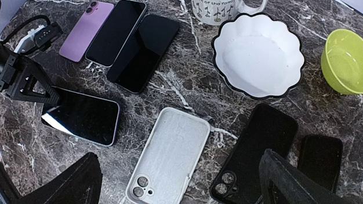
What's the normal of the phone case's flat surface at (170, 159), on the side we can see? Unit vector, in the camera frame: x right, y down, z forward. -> x=-0.11, y=-0.25, z=-0.96
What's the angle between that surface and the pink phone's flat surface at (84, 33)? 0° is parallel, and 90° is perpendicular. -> 0 degrees.
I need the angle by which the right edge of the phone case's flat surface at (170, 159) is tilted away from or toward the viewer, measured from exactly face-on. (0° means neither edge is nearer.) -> Toward by 9 degrees.
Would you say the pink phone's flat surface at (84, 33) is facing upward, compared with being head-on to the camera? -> Yes.
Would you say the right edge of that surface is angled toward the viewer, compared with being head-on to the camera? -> Yes.
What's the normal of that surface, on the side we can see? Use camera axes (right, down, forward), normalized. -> x=-0.12, y=-0.25, z=-0.96
